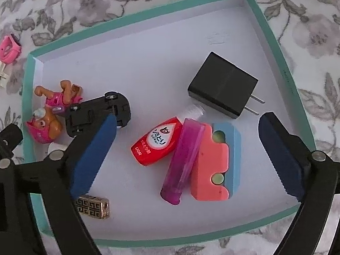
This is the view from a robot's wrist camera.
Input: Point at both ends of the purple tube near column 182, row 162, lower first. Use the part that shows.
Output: column 167, row 203 and column 197, row 121
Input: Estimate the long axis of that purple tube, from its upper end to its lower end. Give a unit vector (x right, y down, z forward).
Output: x=-0.32, y=0.93, z=0.18
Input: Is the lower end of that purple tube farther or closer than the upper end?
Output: Farther.
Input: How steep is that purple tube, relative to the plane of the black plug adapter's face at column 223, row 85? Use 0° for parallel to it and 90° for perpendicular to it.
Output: 10 deg.
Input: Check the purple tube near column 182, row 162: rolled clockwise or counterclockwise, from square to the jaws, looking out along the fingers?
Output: Clockwise.
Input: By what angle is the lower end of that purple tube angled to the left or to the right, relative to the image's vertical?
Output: 20 deg to the left.
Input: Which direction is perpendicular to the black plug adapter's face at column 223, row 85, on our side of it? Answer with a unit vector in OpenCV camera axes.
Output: x=-0.12, y=-0.04, z=-0.99
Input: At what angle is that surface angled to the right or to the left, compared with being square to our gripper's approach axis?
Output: 3 deg to the left.
